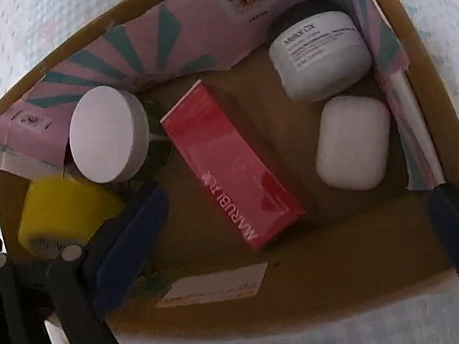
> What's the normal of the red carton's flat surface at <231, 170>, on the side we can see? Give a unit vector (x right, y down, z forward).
(-0.42, 0.06, -0.90)
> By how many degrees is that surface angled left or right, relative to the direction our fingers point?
left by 14°
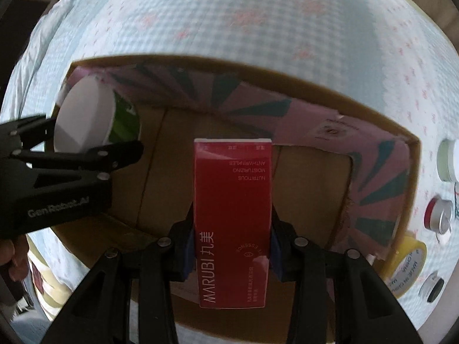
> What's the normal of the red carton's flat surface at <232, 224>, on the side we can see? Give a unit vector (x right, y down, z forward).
(-0.03, -0.07, -1.00)
